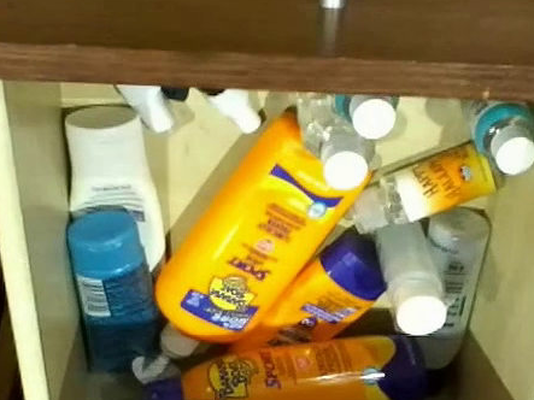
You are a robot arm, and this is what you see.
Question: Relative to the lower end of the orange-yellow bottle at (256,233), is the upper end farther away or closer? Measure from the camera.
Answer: Closer

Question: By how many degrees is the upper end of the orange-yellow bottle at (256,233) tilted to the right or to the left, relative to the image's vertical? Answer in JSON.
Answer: {"direction": "right", "degrees": 34}

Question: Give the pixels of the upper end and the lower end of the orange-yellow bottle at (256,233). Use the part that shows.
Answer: (326,129) and (188,336)

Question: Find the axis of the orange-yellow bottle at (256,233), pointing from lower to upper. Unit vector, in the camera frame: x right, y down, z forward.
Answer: x=0.51, y=-0.77, z=-0.38

